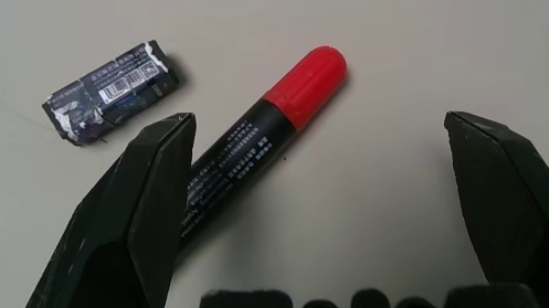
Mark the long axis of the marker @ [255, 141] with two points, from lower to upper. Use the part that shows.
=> [167, 235] and [339, 51]
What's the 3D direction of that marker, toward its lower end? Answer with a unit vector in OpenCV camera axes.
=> [-0.66, 0.73, -0.20]
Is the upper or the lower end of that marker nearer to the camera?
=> The lower end
